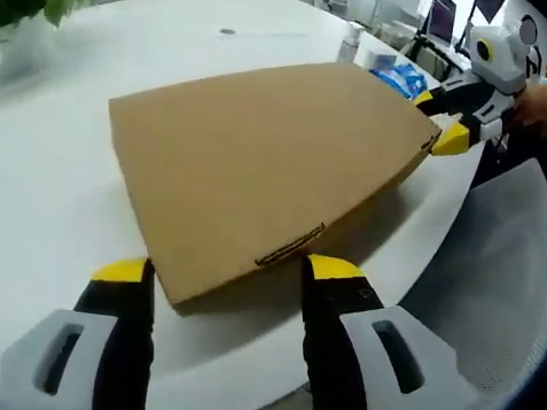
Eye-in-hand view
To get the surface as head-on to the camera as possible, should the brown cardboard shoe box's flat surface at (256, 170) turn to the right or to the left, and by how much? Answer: Turn it left by 12°.
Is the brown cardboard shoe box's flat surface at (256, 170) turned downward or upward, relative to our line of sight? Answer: Up.
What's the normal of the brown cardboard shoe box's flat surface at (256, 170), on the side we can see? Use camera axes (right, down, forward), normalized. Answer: (0.22, -0.53, -0.82)
